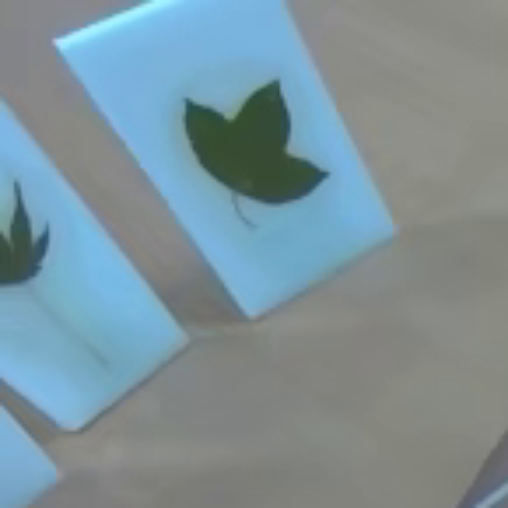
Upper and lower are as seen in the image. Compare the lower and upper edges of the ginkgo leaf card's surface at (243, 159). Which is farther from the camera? The lower edge.
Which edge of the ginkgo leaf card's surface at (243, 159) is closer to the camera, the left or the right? The left edge.
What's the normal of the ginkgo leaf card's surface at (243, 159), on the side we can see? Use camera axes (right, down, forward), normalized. x=0.29, y=0.28, z=-0.91
